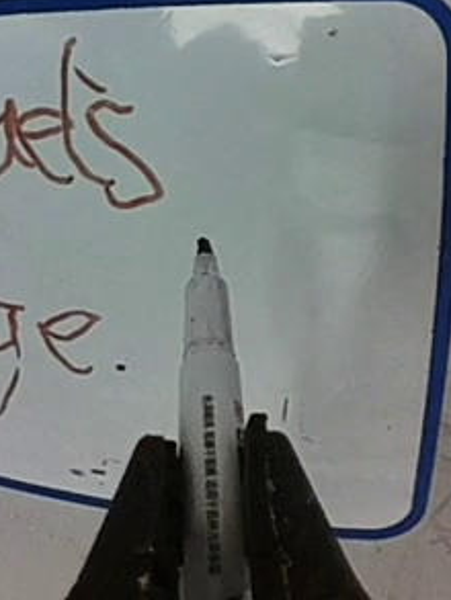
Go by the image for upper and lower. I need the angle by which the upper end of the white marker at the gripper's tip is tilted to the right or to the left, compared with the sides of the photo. 0°
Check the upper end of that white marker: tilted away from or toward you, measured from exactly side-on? Away from me
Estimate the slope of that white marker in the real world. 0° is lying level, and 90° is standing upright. 26°
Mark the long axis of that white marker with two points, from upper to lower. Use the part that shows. (209, 238) and (211, 599)
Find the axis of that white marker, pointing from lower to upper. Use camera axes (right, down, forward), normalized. x=-0.02, y=-0.61, z=0.79
